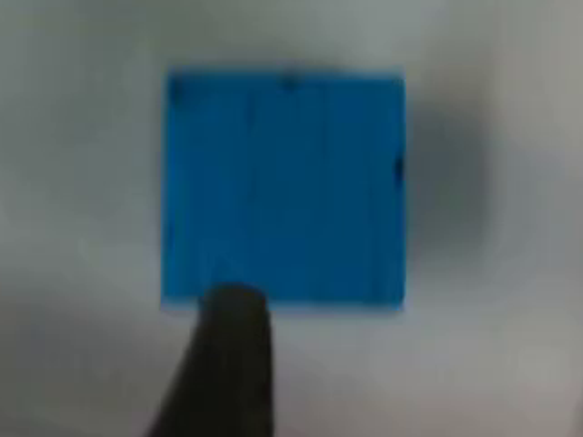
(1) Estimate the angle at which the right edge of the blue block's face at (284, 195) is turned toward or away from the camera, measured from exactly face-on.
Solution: Away from the camera by 4 degrees
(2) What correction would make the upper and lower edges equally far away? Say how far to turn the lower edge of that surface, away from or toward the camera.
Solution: 0 degrees
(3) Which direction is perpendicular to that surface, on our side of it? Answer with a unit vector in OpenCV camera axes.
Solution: [0.07, 0.02, -1.00]
